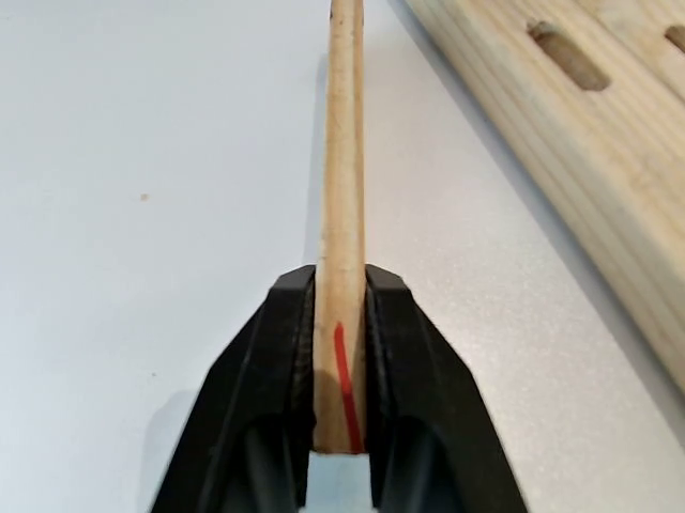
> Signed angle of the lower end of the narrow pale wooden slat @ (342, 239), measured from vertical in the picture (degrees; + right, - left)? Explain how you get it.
Ends: lower (338, 452); upper (347, 0)
Result: -1
